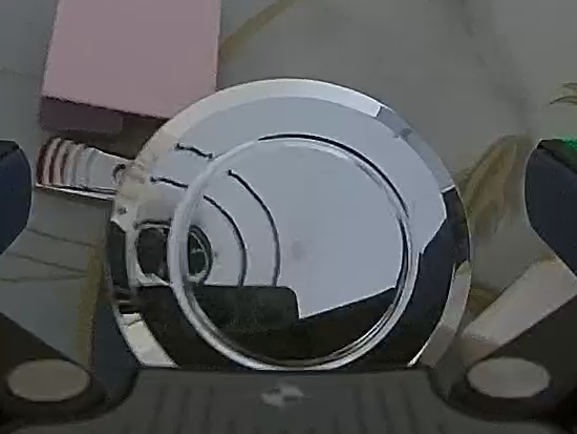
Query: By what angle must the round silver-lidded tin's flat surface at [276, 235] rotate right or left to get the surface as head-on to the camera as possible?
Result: Turn it left by 3 deg.
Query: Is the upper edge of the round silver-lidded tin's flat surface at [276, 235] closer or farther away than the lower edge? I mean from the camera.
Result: Farther away.
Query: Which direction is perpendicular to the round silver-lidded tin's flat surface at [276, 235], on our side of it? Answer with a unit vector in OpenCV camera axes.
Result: (0.07, -0.18, -0.98)
